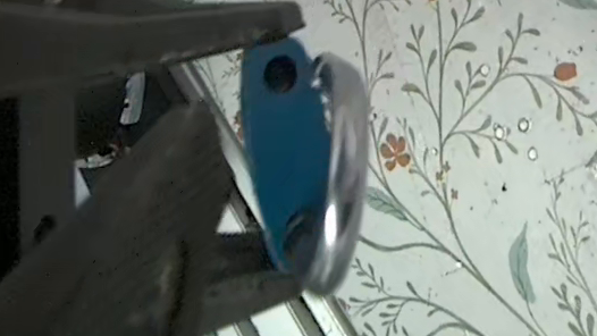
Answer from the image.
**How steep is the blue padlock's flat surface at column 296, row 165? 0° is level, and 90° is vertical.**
31 deg

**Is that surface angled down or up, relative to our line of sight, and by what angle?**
down by 7 deg

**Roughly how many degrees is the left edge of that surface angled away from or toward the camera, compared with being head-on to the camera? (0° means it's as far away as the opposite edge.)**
away by 5 deg

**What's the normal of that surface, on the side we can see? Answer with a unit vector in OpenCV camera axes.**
x=-0.09, y=0.12, z=-0.99

